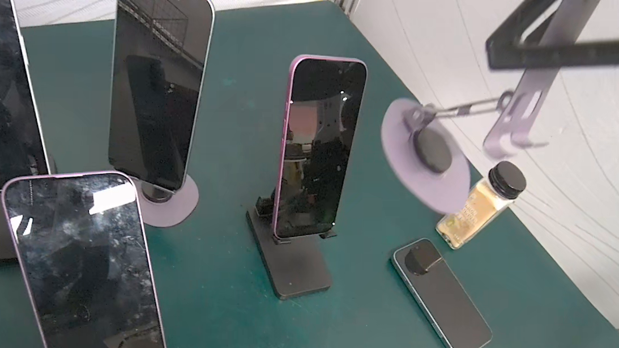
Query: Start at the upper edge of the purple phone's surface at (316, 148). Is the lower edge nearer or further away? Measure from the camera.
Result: Further away
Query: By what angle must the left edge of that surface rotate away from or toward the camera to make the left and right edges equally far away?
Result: Turn it 30 deg away from the camera
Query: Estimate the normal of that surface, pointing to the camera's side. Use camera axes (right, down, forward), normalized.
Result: (0.46, 0.39, -0.80)
